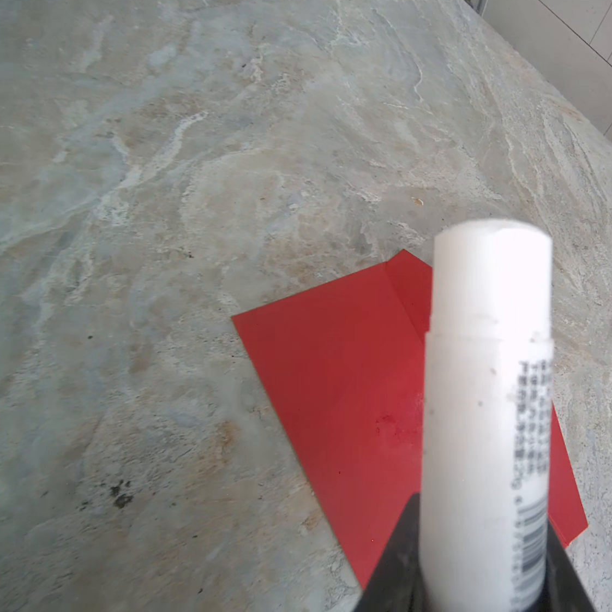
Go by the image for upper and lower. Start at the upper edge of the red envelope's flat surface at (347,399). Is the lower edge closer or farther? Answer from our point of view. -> closer
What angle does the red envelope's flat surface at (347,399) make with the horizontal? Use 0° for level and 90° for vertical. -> 1°
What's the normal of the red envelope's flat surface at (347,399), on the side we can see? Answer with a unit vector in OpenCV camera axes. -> [-0.02, -0.51, -0.86]
